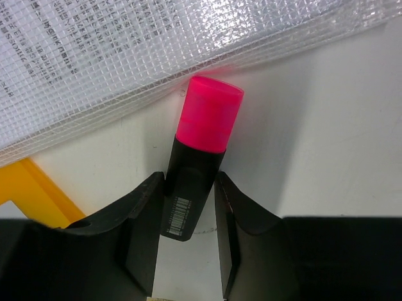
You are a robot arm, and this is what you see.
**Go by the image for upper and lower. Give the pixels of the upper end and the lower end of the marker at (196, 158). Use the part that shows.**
(219, 80) and (173, 238)

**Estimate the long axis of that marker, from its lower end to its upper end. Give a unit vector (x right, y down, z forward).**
(0.25, -0.83, -0.50)

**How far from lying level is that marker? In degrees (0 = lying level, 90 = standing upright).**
1°

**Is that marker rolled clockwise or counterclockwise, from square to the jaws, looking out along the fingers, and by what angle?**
clockwise by 16°

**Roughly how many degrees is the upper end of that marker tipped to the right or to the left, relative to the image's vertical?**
to the right by 16°

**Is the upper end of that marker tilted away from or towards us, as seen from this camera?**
towards us

